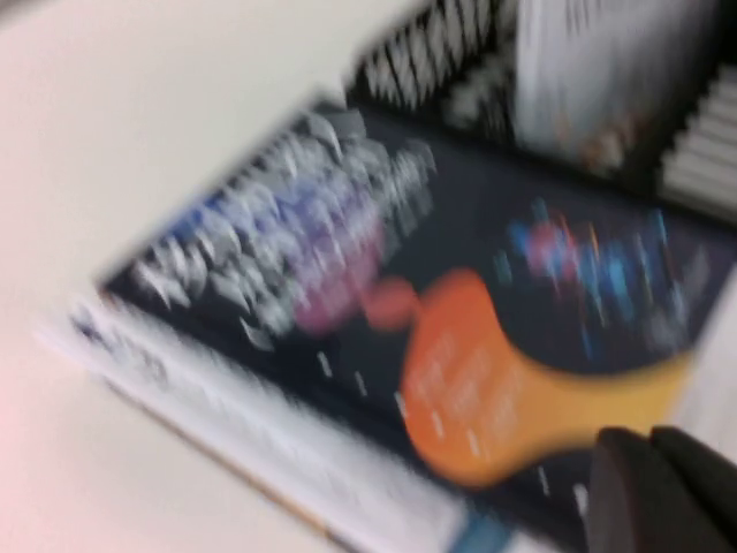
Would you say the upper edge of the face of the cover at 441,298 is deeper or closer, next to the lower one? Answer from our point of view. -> deeper
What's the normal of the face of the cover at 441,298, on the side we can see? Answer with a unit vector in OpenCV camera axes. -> [-0.06, -0.63, -0.77]
